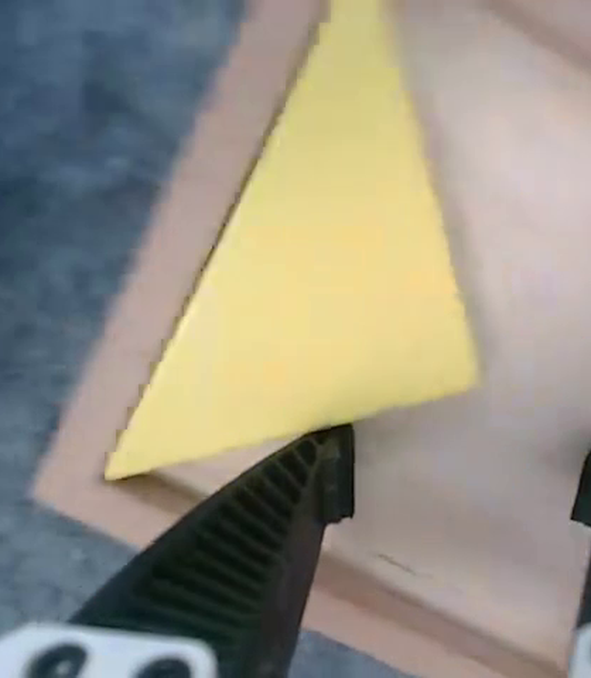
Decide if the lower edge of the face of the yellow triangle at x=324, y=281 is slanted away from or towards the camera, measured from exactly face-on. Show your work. Normal (right, down, forward): (-0.12, 0.29, -0.95)
Result: Away from the camera.
